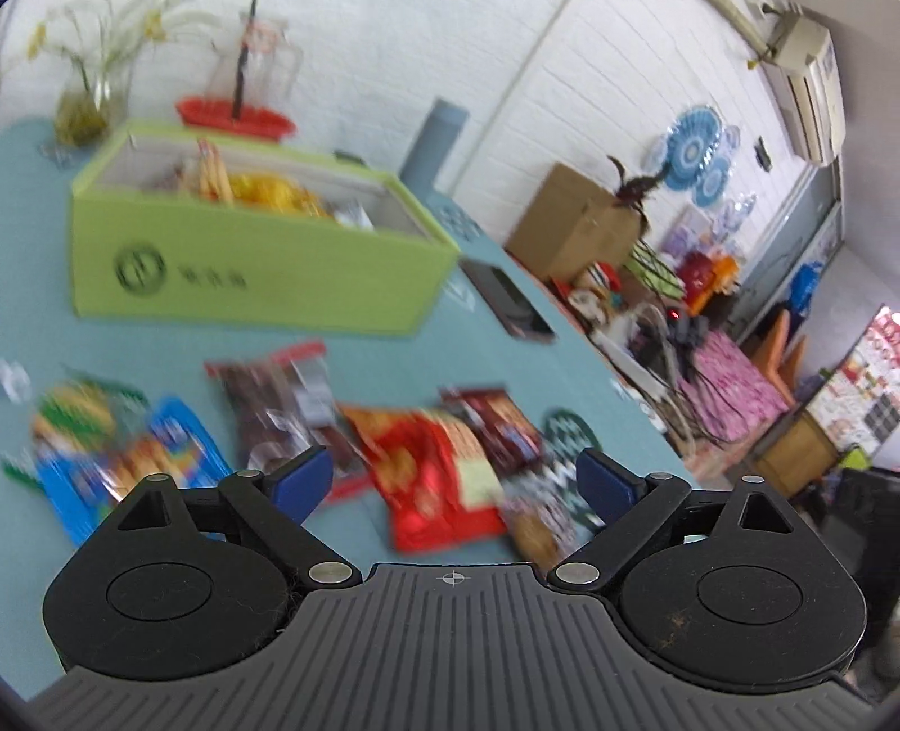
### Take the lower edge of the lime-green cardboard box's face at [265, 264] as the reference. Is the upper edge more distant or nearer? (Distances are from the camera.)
nearer

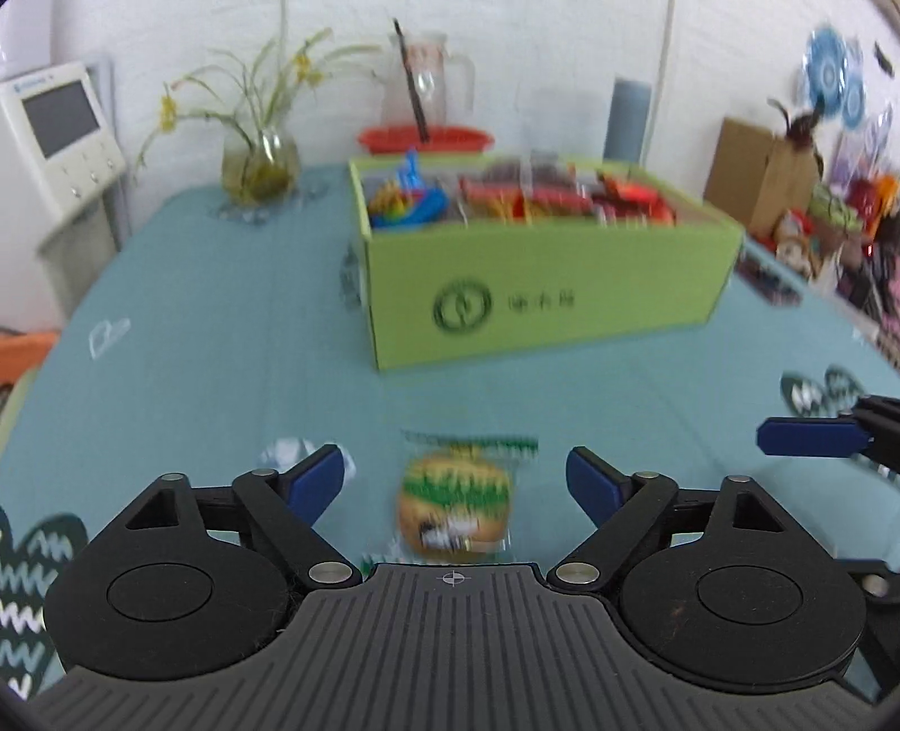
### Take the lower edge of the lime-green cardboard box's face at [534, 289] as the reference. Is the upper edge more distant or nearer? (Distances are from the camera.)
nearer

